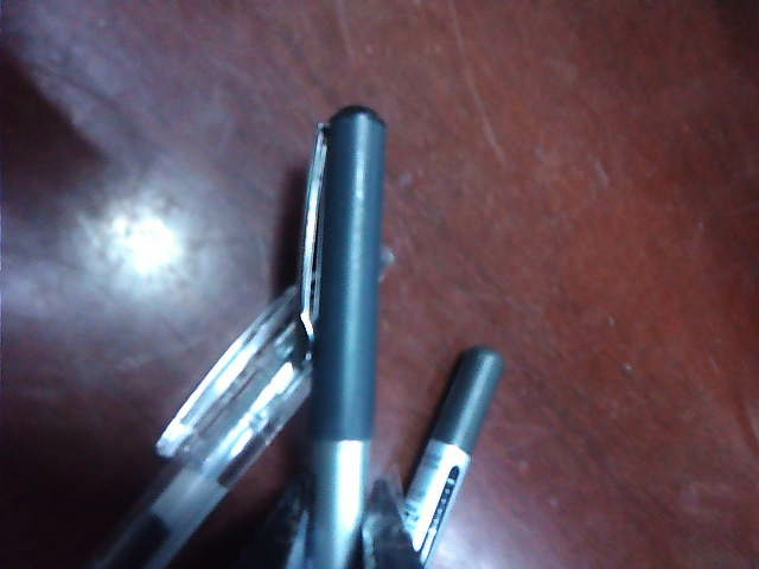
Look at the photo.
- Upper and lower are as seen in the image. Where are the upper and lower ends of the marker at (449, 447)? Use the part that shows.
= (488, 348) and (407, 557)
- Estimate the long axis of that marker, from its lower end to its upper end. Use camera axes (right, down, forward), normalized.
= (0.42, -0.84, 0.35)
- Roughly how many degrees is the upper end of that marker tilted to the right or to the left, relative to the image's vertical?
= To the right by 21 deg
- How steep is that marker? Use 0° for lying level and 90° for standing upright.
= 1 deg
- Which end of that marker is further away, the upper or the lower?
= The upper end
